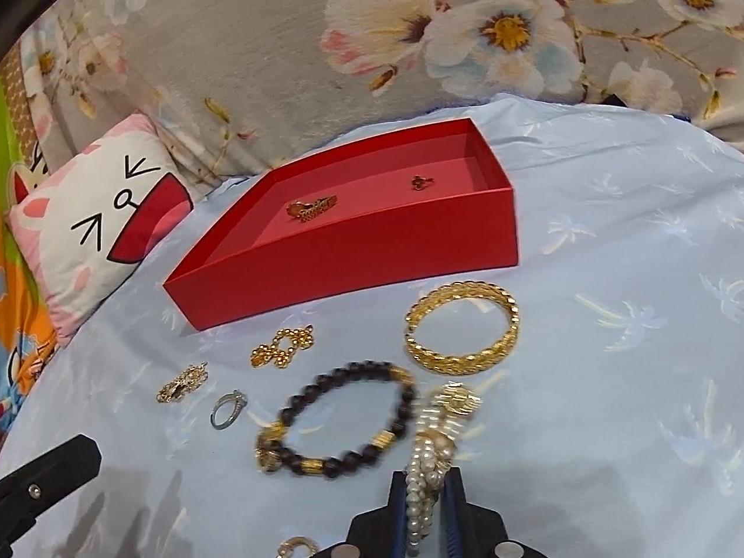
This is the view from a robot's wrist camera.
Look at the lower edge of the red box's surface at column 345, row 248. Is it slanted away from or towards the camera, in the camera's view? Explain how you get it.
Normal (right, down, forward): x=-0.11, y=0.57, z=-0.81
Result: Away

